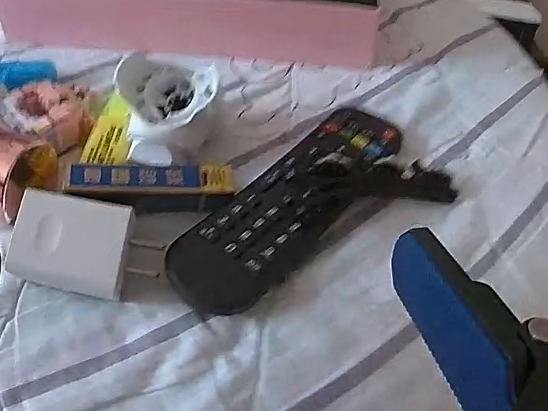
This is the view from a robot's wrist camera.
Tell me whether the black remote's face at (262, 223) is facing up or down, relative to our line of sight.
Up

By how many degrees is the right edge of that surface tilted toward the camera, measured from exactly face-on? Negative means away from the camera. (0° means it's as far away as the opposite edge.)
-4

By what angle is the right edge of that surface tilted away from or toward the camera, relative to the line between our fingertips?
Toward by 3 degrees

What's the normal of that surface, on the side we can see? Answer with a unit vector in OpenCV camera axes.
(0.07, -0.64, -0.76)

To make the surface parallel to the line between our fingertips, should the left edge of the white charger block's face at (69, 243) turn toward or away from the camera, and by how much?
Turn it away from the camera by 1 degree

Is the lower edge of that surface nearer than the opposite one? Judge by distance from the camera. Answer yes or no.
Yes

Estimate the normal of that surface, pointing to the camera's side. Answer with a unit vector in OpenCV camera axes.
(0.17, -0.39, -0.90)

